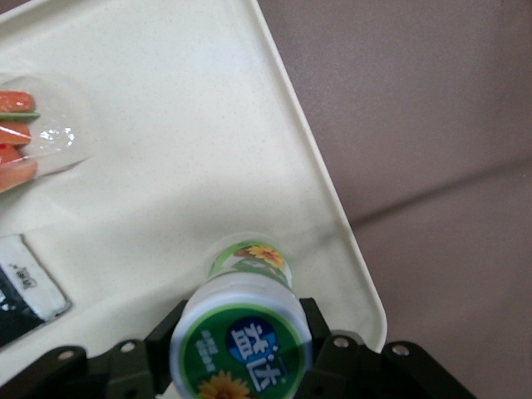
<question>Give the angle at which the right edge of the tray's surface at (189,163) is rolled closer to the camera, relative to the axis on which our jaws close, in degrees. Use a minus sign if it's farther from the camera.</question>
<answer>-1</answer>
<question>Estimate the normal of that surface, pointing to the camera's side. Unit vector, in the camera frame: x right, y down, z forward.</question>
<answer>[-0.01, 0.13, -0.99]</answer>
